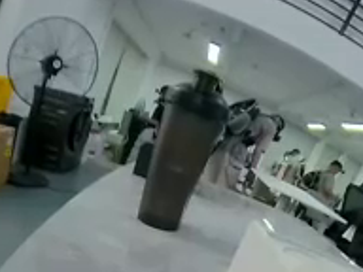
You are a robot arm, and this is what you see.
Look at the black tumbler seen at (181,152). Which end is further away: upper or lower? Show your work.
Ends: lower (155,228); upper (212,74)
Axis, upper to lower (right, down, forward): [-0.35, 0.93, 0.08]
Result: lower
